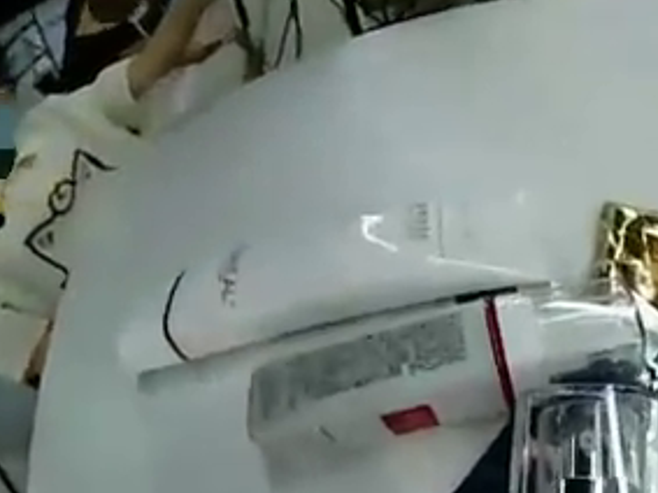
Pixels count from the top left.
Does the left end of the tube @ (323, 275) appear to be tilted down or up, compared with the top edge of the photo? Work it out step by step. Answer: Ends: left (119, 345); right (539, 235)
Result: down
